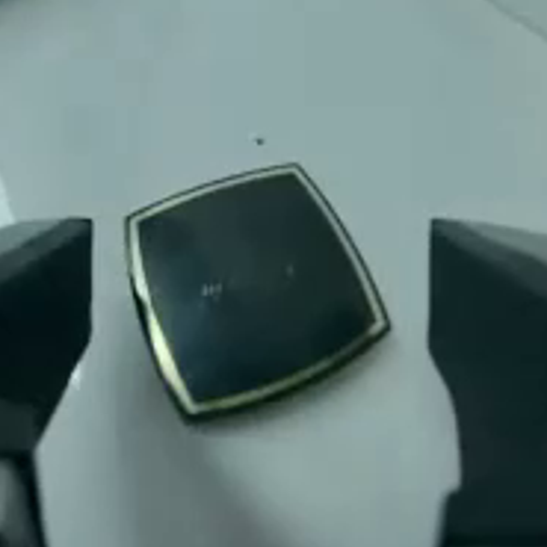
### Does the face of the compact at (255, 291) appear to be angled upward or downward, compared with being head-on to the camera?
up

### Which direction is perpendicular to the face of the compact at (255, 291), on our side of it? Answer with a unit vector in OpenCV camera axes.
x=0.13, y=-0.30, z=-0.95

